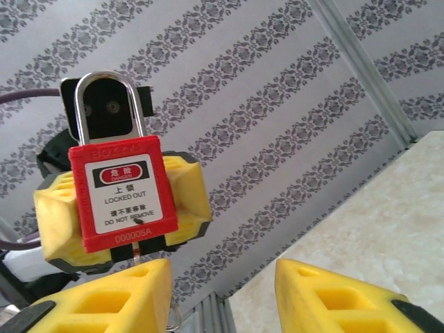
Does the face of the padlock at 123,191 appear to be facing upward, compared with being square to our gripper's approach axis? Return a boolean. True
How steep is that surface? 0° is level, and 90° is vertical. 81 degrees.
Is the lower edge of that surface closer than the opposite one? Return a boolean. True
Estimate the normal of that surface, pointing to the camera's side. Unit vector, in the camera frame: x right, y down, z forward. (0.28, -0.24, -0.93)
